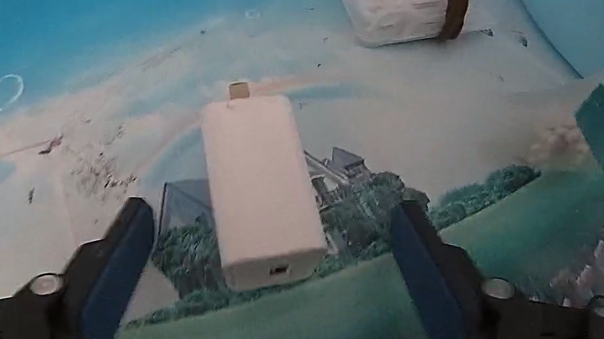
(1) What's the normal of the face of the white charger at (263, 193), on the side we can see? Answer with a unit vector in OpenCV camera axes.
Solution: x=0.05, y=-0.51, z=-0.86
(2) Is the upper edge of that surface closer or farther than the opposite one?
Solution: Farther.
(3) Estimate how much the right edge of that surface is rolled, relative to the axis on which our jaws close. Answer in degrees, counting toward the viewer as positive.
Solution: 2
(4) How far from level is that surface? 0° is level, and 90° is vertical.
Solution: 5°.
